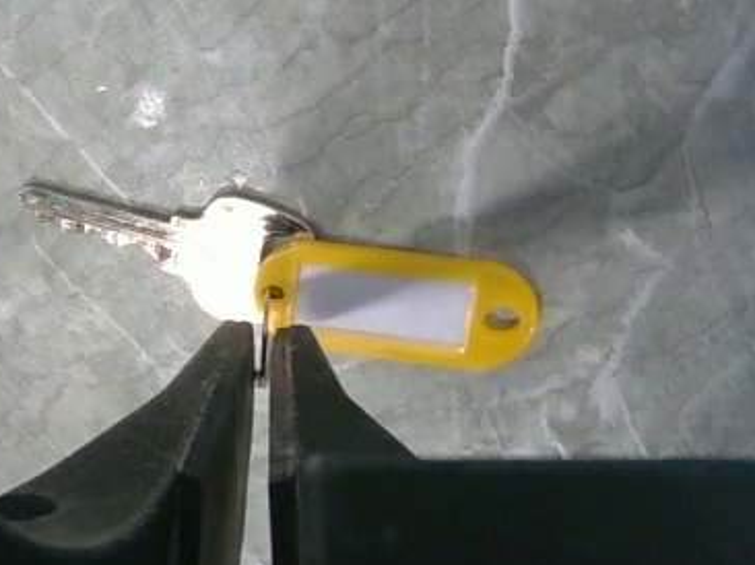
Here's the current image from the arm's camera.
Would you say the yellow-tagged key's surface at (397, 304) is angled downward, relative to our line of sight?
yes
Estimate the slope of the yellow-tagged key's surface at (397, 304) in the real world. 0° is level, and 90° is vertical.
3 deg
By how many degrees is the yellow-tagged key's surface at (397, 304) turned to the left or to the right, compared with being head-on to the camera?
to the left by 4 deg
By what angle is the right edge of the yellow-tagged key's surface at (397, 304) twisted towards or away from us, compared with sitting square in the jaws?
towards us by 8 deg
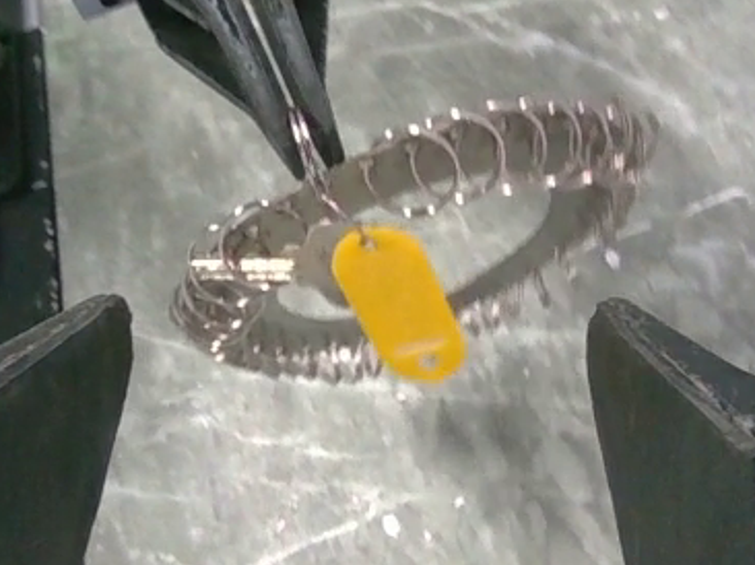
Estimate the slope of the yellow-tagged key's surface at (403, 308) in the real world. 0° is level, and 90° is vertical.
56 deg
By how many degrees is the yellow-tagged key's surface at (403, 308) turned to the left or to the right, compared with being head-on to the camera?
to the right by 2 deg
